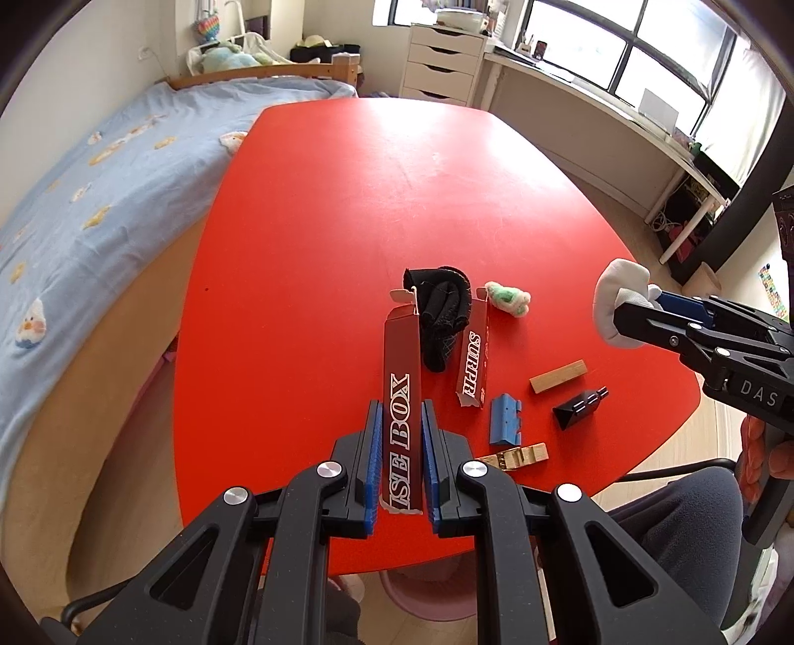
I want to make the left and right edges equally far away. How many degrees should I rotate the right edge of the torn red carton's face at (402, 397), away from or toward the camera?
turn it 17 deg away from the camera
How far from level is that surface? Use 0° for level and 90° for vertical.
25 deg
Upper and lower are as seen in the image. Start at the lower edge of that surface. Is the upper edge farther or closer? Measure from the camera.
farther
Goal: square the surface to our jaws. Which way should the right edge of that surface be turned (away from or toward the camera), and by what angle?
turn it 18 deg away from the camera
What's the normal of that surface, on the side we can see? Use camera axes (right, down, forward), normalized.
[-0.30, -0.47, -0.83]
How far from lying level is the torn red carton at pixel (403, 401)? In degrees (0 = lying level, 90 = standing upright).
4 deg
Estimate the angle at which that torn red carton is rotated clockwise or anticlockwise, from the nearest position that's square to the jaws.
1 deg anticlockwise
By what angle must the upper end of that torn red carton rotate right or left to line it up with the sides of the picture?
turn it 1 deg right
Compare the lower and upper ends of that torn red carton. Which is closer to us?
lower
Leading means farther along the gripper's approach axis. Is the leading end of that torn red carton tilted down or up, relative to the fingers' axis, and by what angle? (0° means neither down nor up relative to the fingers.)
48 deg up
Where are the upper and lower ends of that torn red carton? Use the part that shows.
(401, 288) and (404, 513)
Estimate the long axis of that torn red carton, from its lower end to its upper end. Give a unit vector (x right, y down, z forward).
[0.00, -0.87, 0.49]
